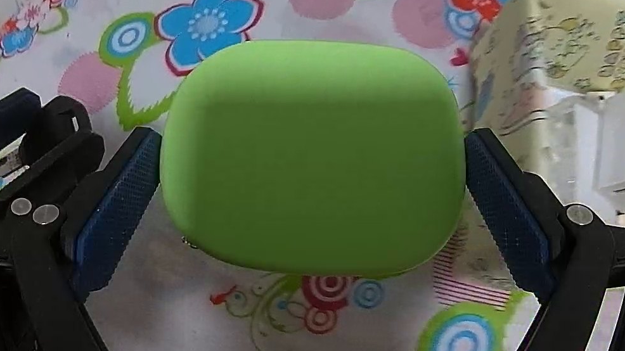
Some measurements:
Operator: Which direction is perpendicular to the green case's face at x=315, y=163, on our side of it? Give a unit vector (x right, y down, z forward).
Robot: (0.02, -0.17, -0.99)
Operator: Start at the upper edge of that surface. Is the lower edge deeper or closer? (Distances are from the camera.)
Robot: Closer
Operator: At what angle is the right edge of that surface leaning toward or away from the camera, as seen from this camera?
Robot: Away from the camera by 2 degrees
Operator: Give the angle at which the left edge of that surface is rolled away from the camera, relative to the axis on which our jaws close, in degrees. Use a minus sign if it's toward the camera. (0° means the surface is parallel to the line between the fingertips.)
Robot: -1
